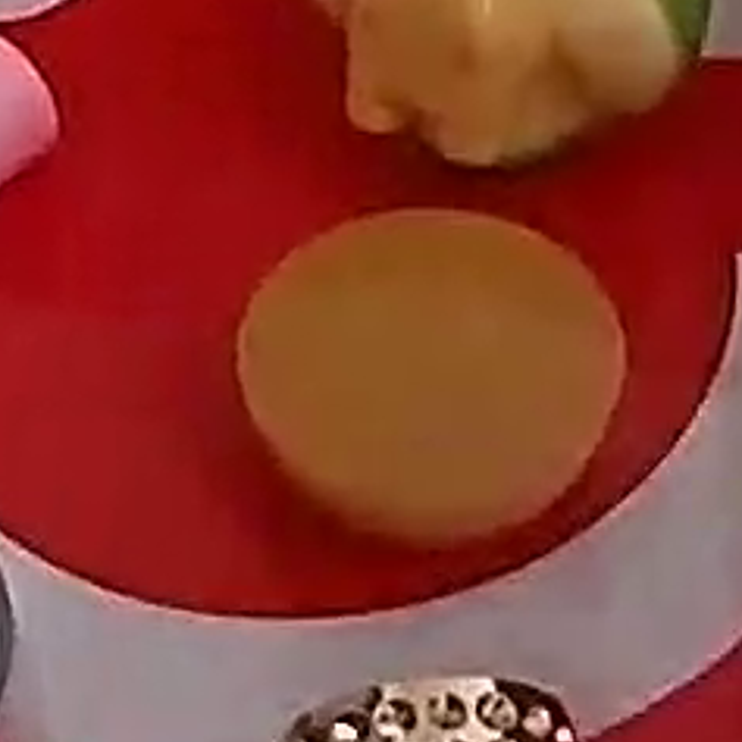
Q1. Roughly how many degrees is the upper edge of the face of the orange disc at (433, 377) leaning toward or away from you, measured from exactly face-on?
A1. 33 deg away.

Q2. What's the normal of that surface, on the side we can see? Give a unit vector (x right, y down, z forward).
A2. x=-0.02, y=-0.55, z=-0.83

